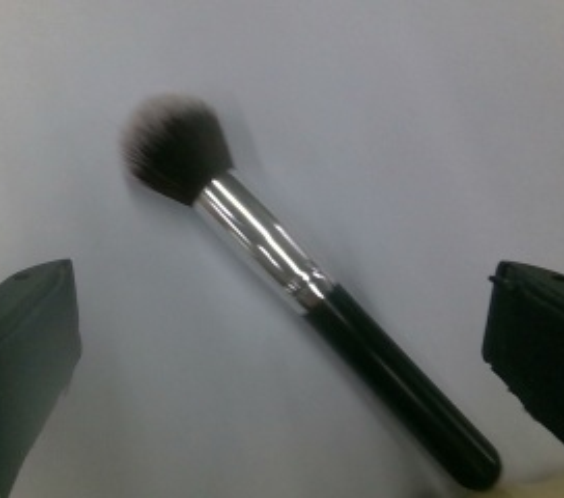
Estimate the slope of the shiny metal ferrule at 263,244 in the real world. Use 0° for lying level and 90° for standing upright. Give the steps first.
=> Ends: upper 207,186; lower 320,302
Axis, lower to upper (right, down, forward): (-0.70, -0.72, -0.03)
Up: (0.07, -0.12, -0.99)
Result: 4°
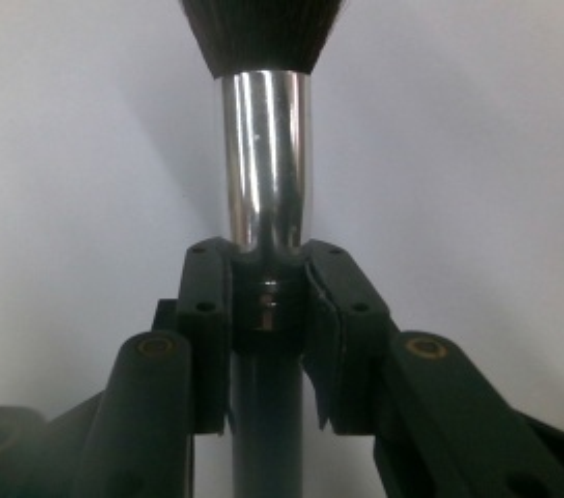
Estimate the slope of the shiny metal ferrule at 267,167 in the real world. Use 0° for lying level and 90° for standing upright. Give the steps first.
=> Ends: lower 268,258; upper 265,70
Axis, upper to lower (right, down, forward): (0.00, 0.97, 0.23)
Up: (0.07, -0.17, -0.98)
Result: 23°
